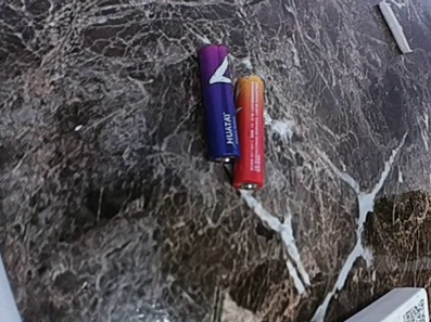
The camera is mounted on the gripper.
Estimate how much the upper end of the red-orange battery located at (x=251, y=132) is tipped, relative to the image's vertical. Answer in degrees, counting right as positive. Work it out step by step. Ends: upper (x=251, y=76); lower (x=251, y=189)
Result: 0
